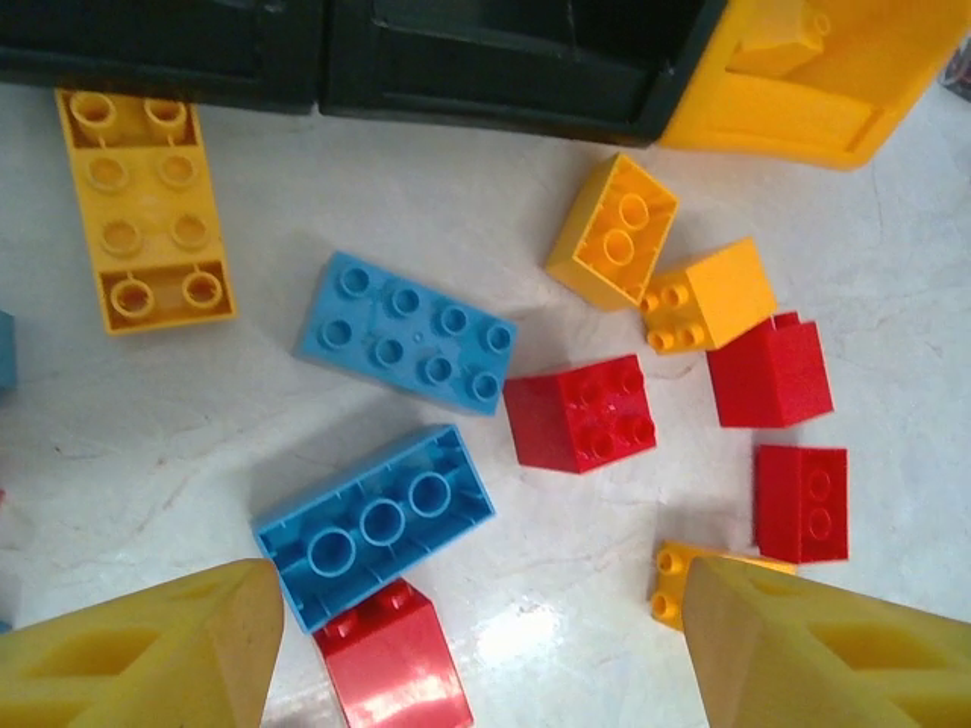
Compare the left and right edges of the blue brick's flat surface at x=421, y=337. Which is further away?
Right.
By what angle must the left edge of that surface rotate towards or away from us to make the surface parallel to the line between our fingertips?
Turn it 25° away from us.
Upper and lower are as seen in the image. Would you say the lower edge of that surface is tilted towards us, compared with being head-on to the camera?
Yes.
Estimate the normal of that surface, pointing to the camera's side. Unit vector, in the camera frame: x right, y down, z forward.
(0.44, -0.10, -0.89)
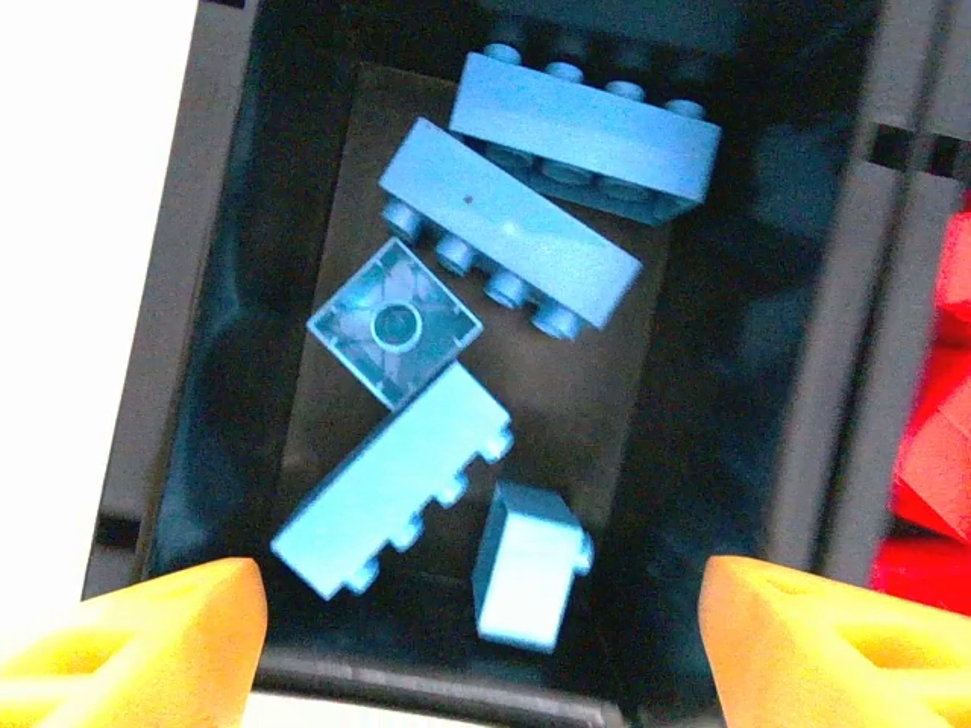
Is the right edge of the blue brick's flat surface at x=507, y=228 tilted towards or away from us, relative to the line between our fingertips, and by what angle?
4° away.
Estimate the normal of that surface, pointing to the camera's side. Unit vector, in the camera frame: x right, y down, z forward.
(0.09, 0.05, -0.99)
